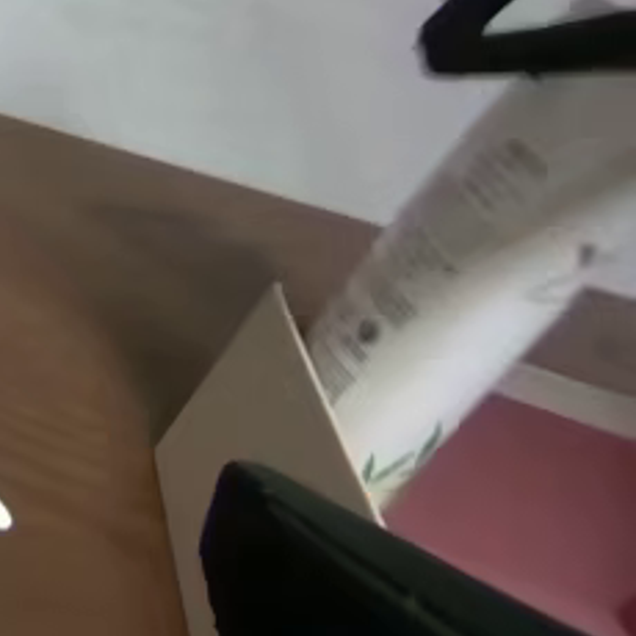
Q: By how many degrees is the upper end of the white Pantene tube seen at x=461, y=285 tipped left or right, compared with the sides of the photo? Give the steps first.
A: Ends: upper x=614, y=72; lower x=328, y=472
Result: right by 35°
